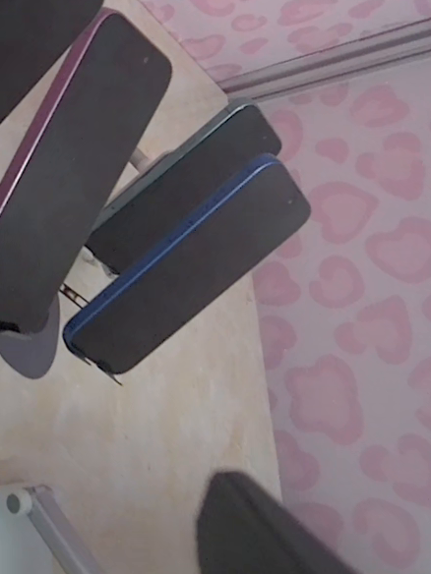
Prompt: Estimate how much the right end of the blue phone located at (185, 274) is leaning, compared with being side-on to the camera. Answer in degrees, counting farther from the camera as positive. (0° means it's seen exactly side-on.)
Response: -5

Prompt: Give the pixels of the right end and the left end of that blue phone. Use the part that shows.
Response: (294, 176) and (82, 366)

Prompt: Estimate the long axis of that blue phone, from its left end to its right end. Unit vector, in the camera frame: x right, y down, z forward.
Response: [0.74, -0.67, -0.06]

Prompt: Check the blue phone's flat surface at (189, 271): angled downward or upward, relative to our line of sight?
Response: down

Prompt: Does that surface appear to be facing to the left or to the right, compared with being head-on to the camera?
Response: right

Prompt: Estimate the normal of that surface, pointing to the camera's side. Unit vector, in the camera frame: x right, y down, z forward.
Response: [0.55, 0.66, -0.50]

